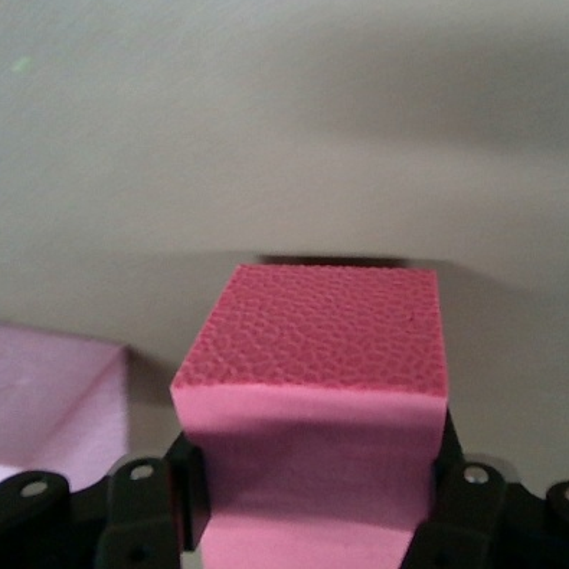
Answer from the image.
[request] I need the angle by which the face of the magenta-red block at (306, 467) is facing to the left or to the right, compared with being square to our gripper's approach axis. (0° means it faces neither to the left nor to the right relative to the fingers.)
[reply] 5° to the left
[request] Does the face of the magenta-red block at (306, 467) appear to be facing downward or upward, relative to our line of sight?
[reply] downward
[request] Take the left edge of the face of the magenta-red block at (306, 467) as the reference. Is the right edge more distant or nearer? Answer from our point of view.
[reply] nearer
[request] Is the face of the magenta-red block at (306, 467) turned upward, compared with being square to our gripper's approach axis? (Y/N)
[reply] N
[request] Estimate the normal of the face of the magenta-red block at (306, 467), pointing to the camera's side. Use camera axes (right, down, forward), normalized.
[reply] [-0.19, 0.51, -0.84]
